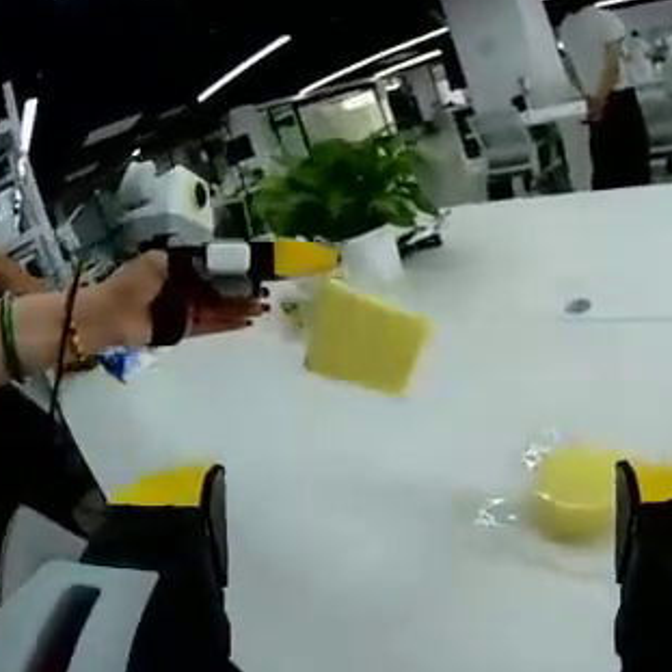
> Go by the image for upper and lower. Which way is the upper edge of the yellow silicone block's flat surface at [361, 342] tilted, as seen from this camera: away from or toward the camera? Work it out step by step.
Normal (right, down, forward): (-0.03, 0.29, -0.96)
Result: toward
